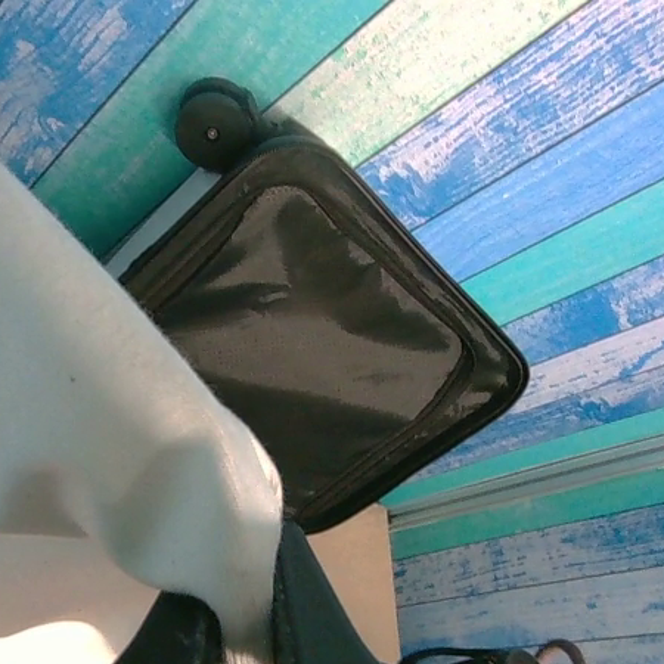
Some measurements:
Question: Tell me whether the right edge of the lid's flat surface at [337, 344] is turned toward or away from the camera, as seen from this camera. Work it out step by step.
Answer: Normal (right, down, forward): x=0.27, y=0.50, z=-0.82
Result: away from the camera

